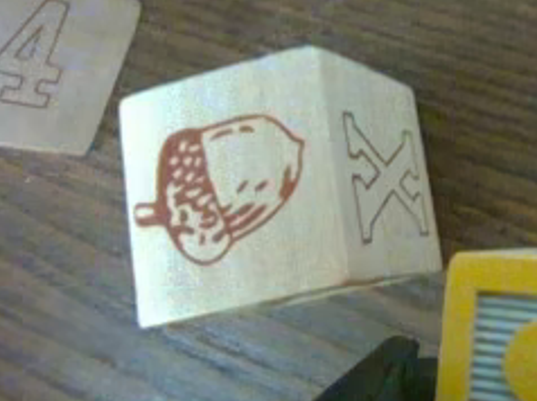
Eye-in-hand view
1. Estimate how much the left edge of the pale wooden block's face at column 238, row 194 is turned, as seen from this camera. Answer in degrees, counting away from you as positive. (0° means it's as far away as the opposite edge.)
36
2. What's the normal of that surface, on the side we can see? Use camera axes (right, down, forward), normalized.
x=-0.56, y=-0.05, z=-0.83
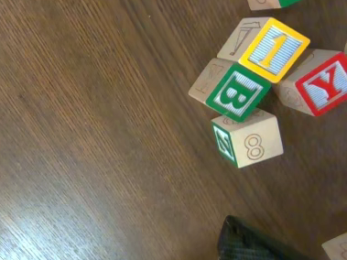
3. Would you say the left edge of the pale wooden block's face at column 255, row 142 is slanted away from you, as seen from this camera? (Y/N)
N
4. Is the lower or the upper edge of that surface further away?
Lower.
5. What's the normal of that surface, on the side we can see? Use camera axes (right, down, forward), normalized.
x=0.30, y=0.33, z=-0.90
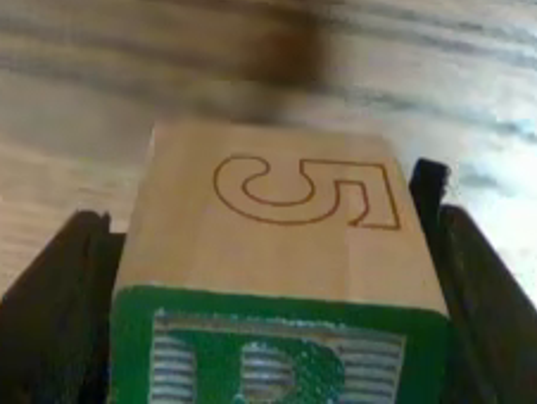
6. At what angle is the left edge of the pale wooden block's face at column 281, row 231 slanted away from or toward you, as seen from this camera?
7° toward.
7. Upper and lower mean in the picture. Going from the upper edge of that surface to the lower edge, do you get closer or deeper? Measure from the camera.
Closer.
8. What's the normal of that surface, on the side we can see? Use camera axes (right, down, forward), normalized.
x=0.07, y=-0.79, z=-0.61
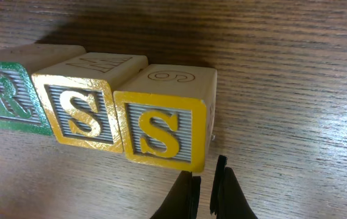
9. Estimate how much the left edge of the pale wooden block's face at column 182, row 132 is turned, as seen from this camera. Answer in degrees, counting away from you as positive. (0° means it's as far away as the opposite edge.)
17
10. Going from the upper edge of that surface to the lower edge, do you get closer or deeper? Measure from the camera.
Deeper.
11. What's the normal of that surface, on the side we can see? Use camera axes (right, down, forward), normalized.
x=-0.29, y=0.46, z=-0.84
